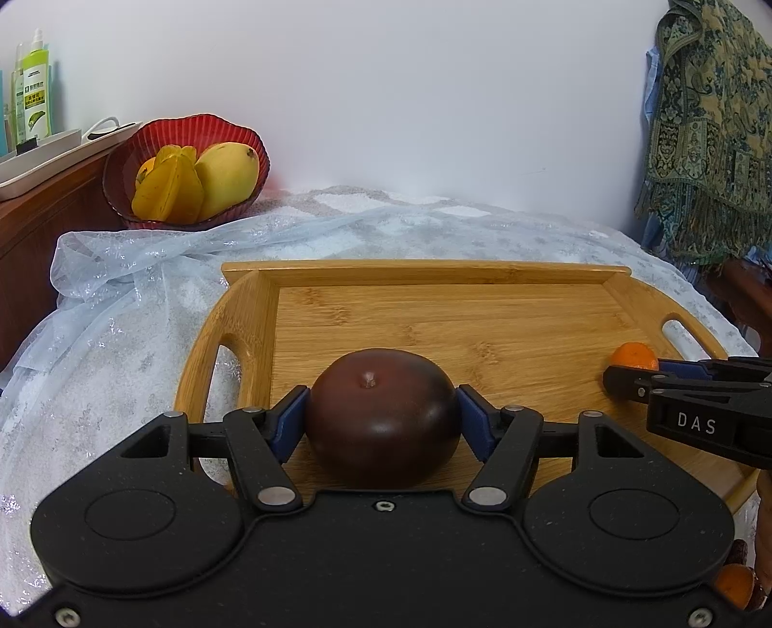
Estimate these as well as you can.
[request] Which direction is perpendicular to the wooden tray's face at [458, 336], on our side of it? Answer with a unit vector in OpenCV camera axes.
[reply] (0.10, -0.77, -0.63)
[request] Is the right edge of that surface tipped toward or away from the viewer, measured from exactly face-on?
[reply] away
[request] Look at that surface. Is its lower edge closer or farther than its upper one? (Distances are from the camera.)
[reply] closer
